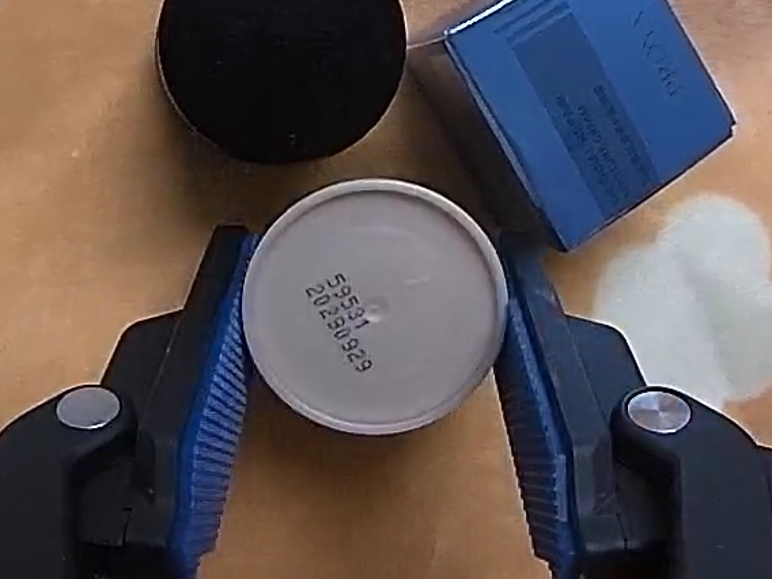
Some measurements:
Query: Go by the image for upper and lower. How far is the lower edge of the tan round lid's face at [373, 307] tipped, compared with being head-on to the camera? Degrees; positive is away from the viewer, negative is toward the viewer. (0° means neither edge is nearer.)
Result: 10
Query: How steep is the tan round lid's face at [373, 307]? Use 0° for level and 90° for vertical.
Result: 17 deg.
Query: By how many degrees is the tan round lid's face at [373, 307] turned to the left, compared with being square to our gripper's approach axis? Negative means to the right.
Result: 2
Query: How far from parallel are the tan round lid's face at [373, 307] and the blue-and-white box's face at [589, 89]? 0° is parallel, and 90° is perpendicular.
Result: 13 deg.
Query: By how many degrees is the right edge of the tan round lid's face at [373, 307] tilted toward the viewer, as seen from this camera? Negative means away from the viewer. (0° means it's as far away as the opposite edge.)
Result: 1
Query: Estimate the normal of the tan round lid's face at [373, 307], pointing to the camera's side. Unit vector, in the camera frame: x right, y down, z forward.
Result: (0.00, 0.15, -0.99)
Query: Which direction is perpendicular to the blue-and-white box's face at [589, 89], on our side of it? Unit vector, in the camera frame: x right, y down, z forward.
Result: (0.19, 0.26, -0.95)
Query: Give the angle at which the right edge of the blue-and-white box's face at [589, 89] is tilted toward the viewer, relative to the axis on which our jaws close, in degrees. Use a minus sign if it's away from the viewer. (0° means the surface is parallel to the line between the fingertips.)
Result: -9
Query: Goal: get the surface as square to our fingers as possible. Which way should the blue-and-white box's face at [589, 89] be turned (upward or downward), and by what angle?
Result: Turn it downward by 16 deg.
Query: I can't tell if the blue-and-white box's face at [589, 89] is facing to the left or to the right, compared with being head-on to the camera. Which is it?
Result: To the right.
